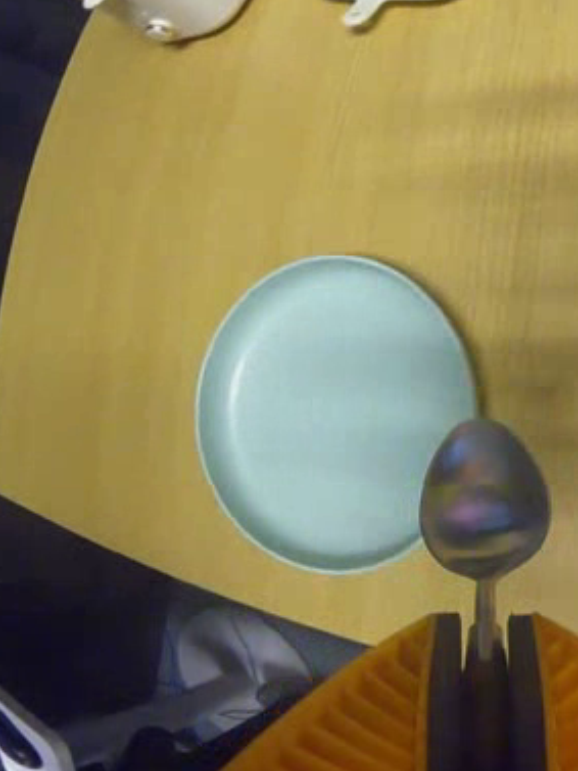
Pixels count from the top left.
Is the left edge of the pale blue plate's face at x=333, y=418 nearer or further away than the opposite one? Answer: Further away
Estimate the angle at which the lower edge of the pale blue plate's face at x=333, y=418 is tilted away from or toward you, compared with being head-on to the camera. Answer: 0 deg
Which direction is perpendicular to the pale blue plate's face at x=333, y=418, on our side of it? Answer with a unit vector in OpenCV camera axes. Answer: [-0.59, -0.05, -0.81]
